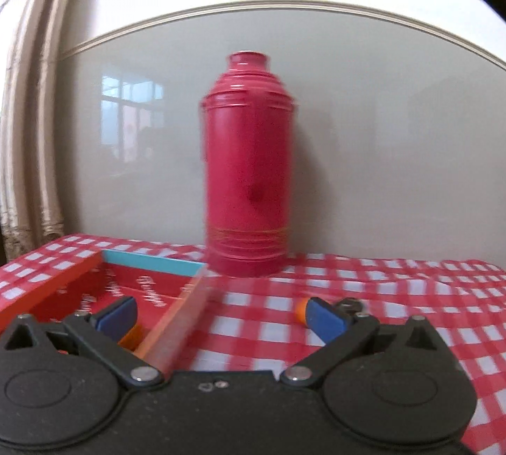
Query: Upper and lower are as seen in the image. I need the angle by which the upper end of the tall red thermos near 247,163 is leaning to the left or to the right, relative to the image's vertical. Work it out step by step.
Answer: Ends: upper 246,51; lower 244,277
Result: right by 1 degree
